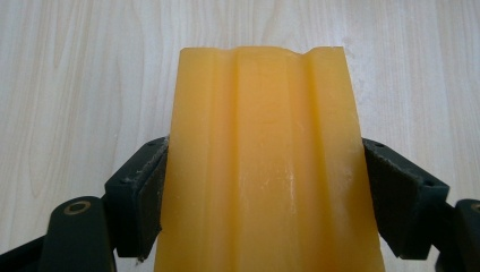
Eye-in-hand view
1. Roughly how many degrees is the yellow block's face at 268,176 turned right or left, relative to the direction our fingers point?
left by 1°
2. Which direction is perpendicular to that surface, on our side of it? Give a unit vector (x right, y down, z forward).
x=-0.01, y=-0.25, z=-0.97
